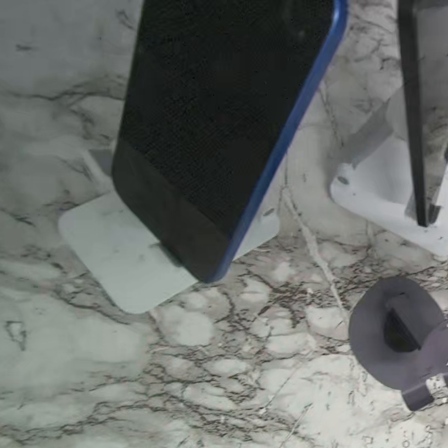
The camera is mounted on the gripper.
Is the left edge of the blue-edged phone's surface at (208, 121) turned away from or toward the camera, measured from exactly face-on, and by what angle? 48° away
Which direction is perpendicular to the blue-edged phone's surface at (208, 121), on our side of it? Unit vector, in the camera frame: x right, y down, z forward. (-0.72, 0.24, -0.65)
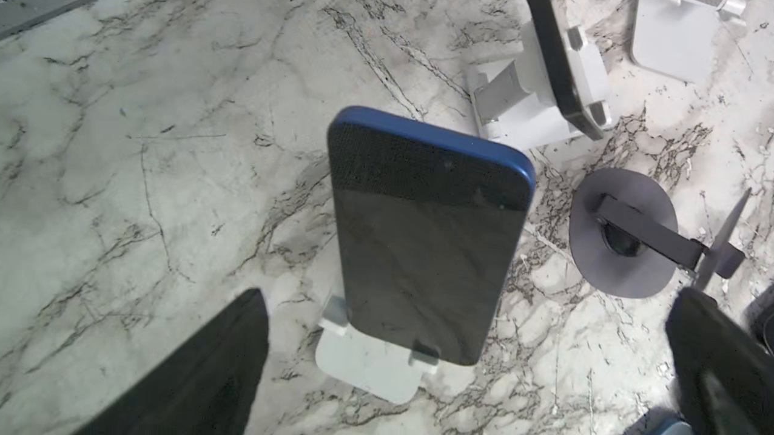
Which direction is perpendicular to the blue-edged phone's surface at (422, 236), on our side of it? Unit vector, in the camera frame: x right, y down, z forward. (-0.34, 0.77, -0.53)
